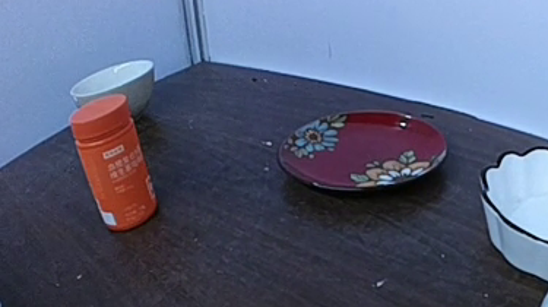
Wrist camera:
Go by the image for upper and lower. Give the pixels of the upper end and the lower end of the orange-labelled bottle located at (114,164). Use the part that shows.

(98,99) and (133,227)

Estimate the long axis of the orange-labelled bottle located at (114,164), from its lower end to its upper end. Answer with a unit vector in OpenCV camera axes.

[-0.11, -0.89, -0.43]

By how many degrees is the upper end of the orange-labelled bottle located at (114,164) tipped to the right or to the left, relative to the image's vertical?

15 degrees to the left

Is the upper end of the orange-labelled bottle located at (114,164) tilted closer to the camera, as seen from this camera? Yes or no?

yes

